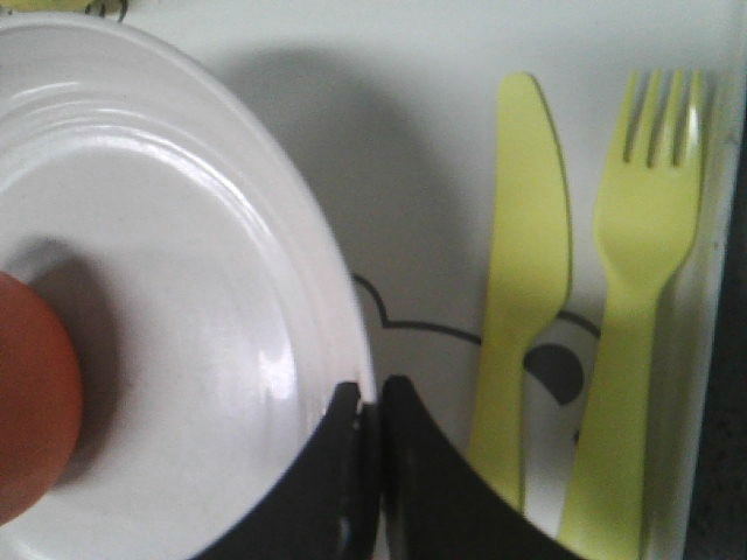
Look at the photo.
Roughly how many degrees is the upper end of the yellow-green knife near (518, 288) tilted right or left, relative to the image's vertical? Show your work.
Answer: Ends: upper (549, 74); lower (489, 504)
Result: 8 deg right.
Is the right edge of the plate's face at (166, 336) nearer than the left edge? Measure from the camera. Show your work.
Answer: Normal (right, down, forward): [-0.25, 0.08, -0.97]
Result: Yes.
